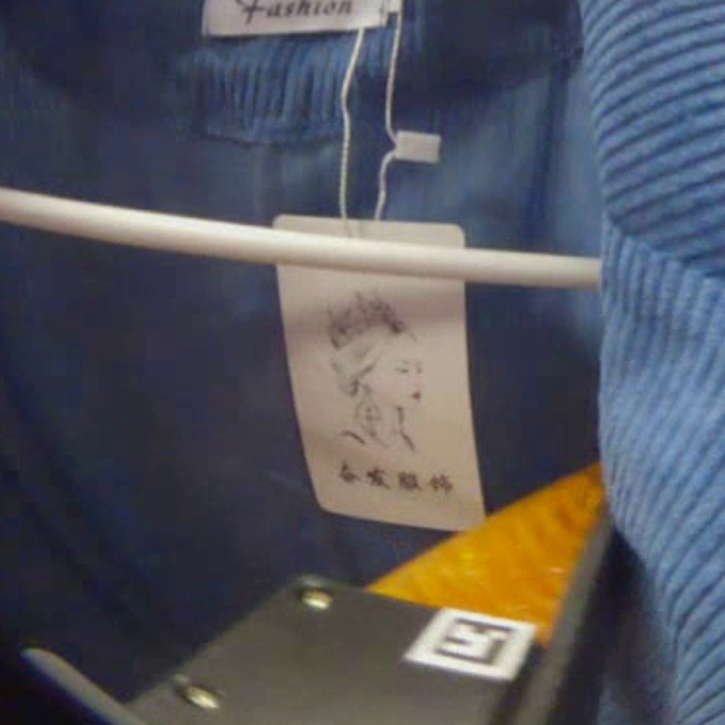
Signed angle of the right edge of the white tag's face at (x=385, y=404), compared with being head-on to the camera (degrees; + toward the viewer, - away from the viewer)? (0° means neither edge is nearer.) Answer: 17
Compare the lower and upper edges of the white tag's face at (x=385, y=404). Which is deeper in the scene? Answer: The lower edge.
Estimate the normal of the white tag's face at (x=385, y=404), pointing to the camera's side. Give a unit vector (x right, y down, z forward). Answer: (-0.31, 0.32, -0.89)
